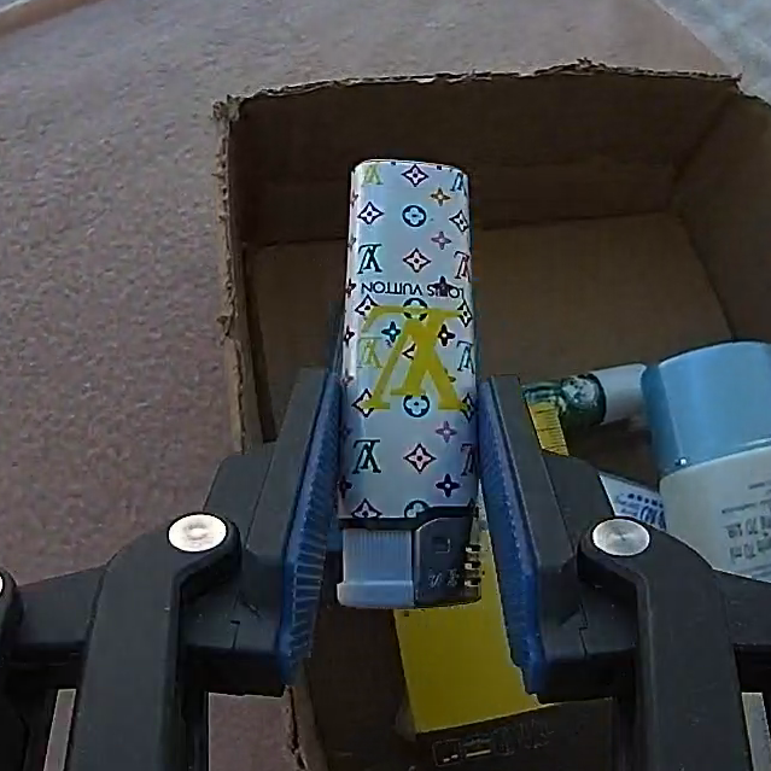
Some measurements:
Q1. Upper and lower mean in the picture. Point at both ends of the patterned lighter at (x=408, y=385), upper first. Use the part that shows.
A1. (x=410, y=160) and (x=407, y=608)

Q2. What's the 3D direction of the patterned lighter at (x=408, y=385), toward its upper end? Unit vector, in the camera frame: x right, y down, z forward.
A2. x=0.02, y=-0.96, z=0.28

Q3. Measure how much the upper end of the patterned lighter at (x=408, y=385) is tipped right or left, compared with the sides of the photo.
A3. 0 degrees

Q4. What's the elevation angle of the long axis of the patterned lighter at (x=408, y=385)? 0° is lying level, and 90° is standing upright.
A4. 6 degrees

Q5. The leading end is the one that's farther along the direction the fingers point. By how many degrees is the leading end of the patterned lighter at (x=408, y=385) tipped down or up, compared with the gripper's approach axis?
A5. Up by 44 degrees

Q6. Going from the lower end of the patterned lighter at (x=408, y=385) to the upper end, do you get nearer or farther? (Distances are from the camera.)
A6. Farther

